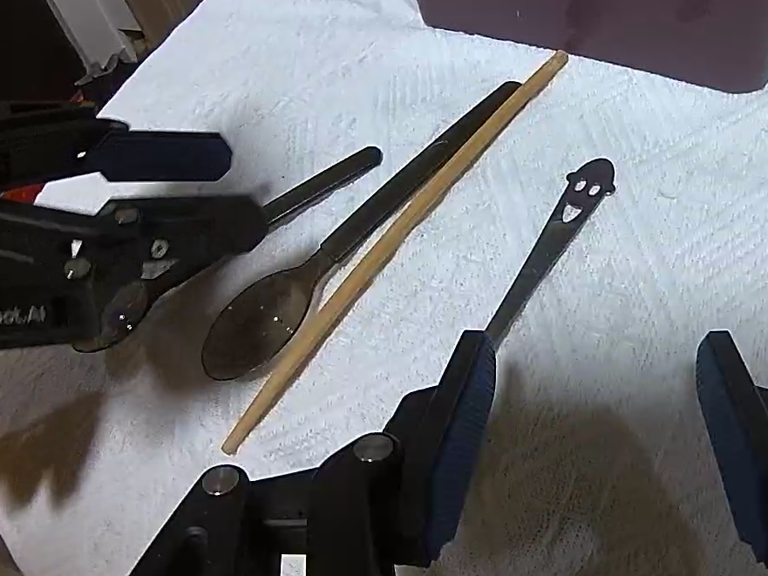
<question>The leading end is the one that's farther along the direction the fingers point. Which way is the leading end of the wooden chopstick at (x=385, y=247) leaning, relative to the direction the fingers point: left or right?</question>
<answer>right</answer>
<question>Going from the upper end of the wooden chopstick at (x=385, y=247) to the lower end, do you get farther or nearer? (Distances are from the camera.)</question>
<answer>nearer</answer>
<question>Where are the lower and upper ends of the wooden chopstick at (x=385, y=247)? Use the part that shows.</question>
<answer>(x=224, y=452) and (x=565, y=53)</answer>
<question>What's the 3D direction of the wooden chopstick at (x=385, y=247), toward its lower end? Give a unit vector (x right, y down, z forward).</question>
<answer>(-0.64, 0.76, -0.15)</answer>
